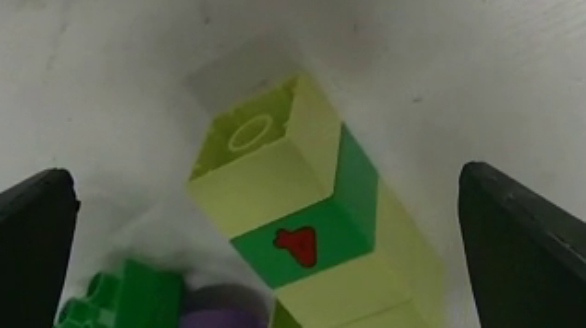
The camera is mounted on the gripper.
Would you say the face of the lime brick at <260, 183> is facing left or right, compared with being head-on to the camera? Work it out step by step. Normal (right, down, forward): (-0.15, 0.56, -0.81)
Result: left
